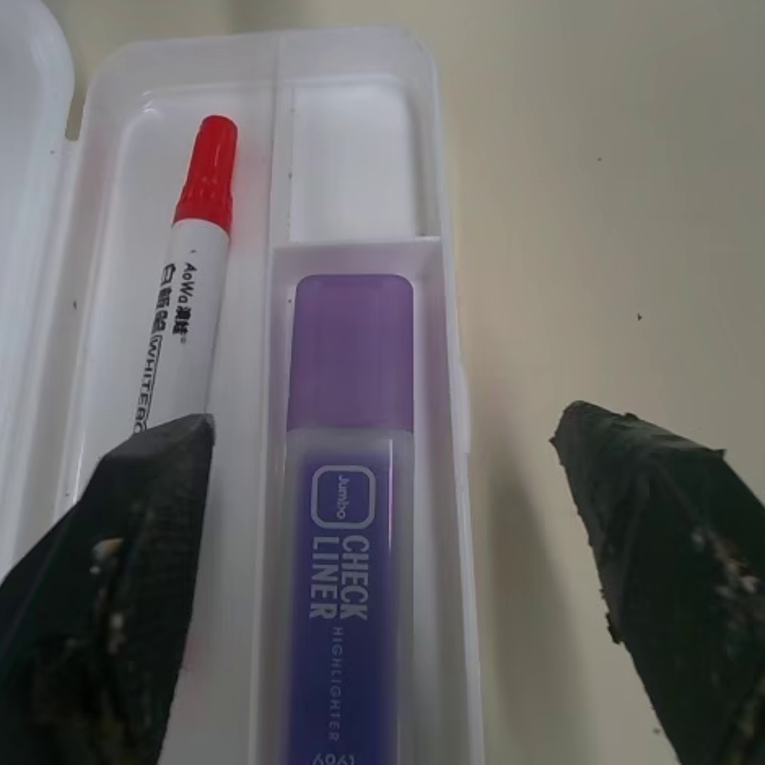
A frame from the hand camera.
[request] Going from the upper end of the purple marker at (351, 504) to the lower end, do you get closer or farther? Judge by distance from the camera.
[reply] Closer
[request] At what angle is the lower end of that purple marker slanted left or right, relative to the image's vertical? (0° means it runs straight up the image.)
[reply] 0°
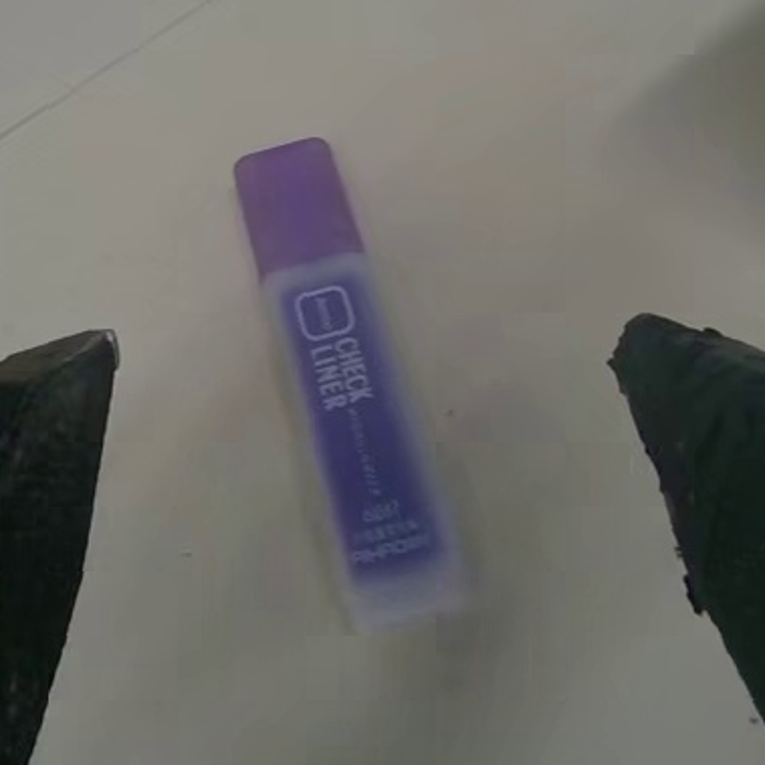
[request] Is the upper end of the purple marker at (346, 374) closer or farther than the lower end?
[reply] Farther
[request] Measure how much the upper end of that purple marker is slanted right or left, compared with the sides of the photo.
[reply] 16° left
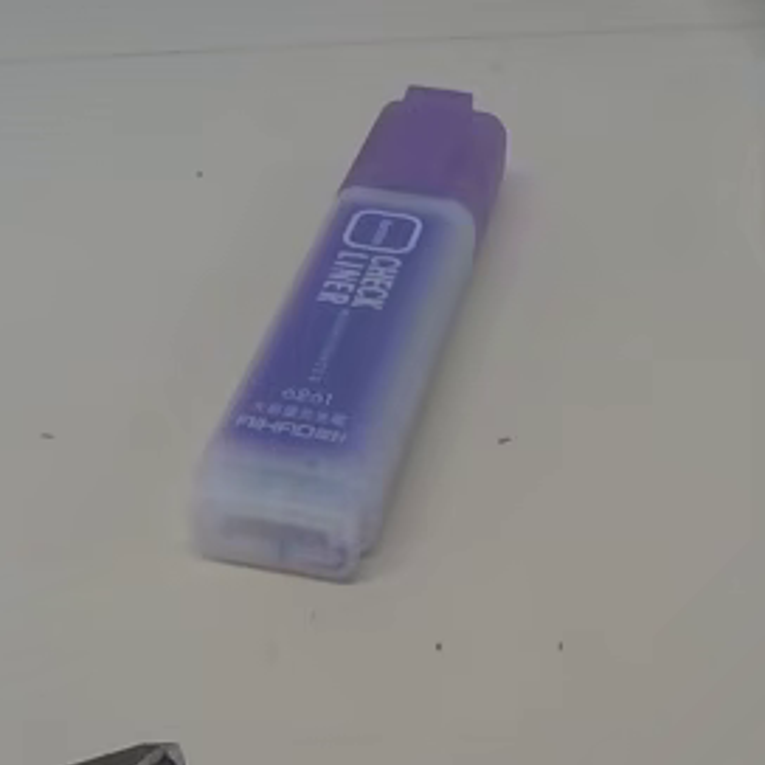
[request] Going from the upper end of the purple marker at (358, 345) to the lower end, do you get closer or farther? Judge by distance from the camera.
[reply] Closer
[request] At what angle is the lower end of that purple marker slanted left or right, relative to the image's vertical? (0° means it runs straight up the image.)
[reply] 22° left
